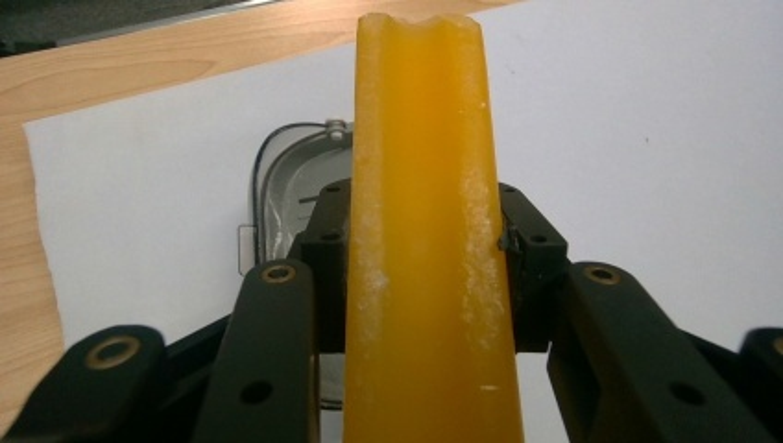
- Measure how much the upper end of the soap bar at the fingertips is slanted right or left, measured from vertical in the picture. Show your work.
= Ends: upper 417,10; lower 436,442
Result: Left by 3°.
